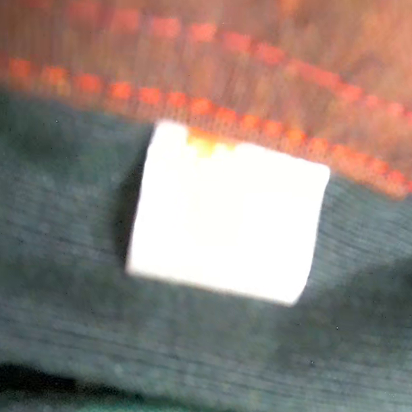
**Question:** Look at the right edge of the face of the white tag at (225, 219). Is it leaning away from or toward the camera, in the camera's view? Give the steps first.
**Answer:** Normal (right, down, forward): x=0.17, y=-0.10, z=-0.98
Result: away

